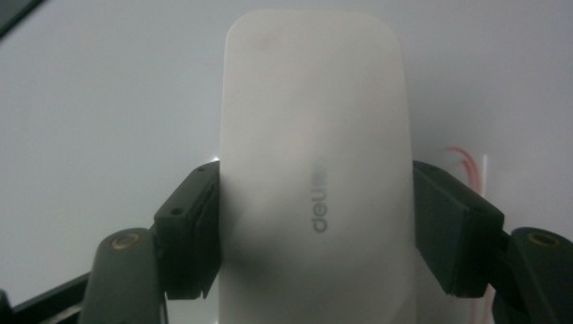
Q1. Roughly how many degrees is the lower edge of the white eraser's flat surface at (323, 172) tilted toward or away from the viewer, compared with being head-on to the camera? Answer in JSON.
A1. {"direction": "toward", "degrees": 8}

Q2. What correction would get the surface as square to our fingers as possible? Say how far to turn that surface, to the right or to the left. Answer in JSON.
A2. {"turn": "left", "degrees": 2}

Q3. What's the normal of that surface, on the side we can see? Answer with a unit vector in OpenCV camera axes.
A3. (0.03, -0.17, -0.99)

